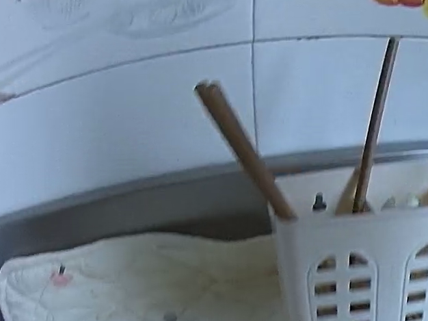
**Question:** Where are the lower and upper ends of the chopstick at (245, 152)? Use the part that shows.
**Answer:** (291, 222) and (202, 81)

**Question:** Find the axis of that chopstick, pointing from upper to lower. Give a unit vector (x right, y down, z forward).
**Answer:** (0.52, 0.68, 0.51)

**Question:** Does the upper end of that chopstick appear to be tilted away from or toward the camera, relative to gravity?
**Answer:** Toward the camera.

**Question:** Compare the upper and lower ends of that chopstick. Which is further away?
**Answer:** The lower end.

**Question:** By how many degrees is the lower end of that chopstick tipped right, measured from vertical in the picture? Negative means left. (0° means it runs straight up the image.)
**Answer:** 33

